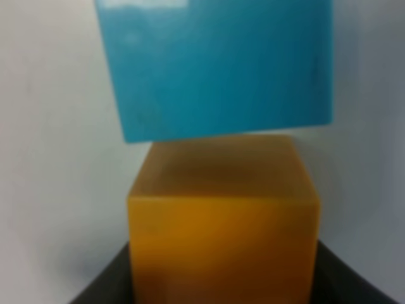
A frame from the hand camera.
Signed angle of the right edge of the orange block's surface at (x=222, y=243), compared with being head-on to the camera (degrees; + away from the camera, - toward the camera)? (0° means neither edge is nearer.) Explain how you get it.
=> Normal (right, down, forward): (-0.05, 0.38, -0.92)
Result: -1
